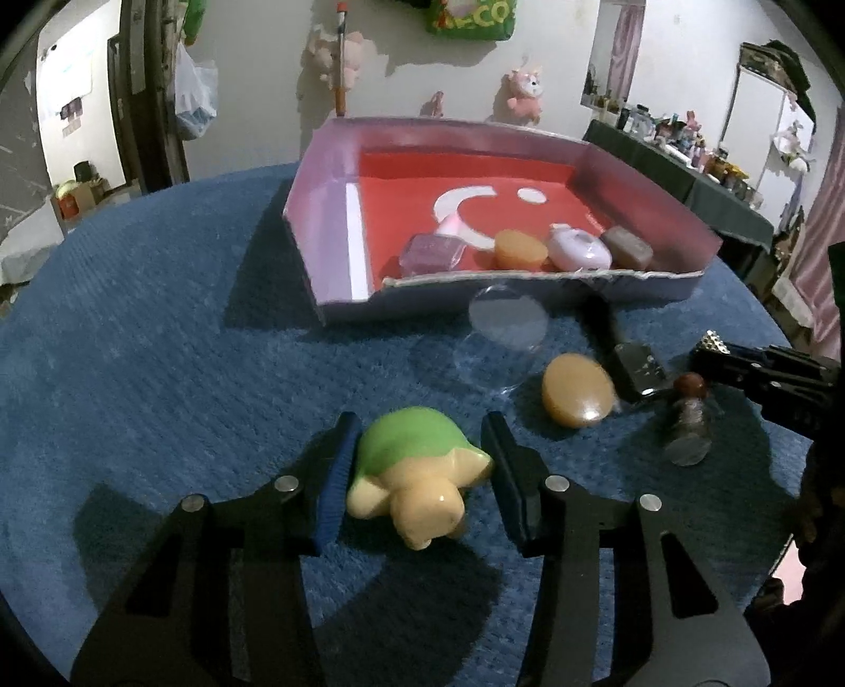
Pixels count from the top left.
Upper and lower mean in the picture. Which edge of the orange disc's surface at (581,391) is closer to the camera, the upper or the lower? lower
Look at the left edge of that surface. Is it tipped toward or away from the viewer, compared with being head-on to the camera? toward
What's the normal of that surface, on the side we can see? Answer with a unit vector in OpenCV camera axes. (0.08, -0.62, -0.78)
